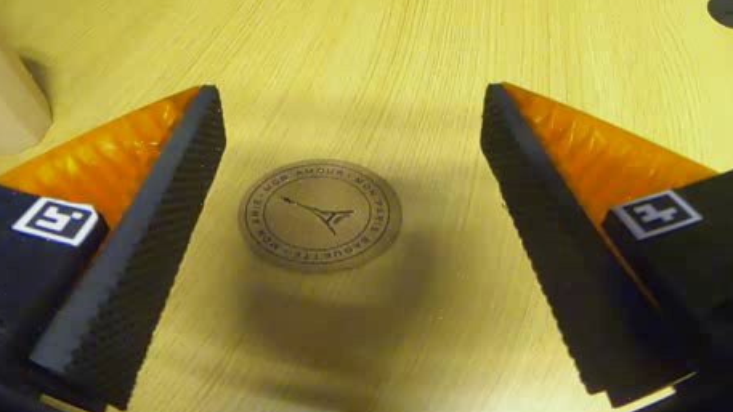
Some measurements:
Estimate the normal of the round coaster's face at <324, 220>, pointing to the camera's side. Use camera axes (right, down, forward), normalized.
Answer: (-0.04, -0.39, -0.92)
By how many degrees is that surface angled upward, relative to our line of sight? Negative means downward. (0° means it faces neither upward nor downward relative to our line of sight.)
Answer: 21
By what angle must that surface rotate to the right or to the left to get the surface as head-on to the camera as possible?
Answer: turn it to the right by 6°
